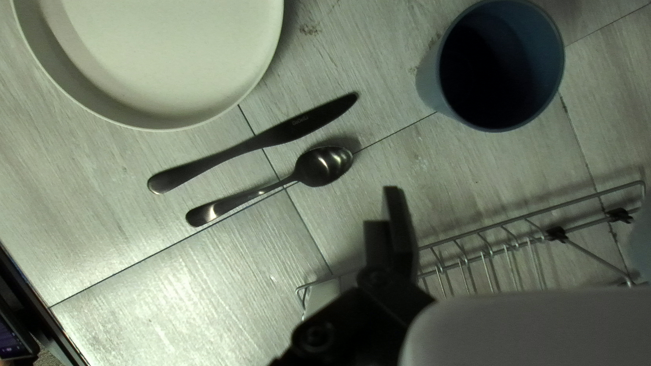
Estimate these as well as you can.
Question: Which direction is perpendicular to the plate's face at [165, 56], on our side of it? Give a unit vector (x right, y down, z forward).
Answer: (-0.05, 0.17, -0.98)

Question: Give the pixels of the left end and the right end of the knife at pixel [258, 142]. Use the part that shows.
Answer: [148, 187] and [359, 100]

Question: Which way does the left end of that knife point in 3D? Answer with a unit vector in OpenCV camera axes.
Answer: (-0.92, 0.37, 0.12)

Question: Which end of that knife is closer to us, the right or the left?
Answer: Right.

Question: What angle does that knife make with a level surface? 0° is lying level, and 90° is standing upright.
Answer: 1°.

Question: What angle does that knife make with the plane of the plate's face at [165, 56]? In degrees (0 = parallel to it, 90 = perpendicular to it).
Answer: 1°.

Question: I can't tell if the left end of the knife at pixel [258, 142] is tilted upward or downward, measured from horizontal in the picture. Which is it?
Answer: Down.

